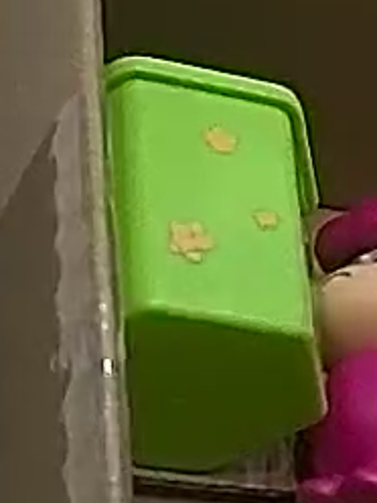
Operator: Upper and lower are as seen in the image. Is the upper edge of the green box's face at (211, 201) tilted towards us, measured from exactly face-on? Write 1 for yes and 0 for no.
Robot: 0
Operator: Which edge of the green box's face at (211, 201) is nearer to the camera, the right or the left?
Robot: Left.
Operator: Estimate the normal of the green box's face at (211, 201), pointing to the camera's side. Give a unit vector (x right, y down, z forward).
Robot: (0.33, -0.55, -0.77)
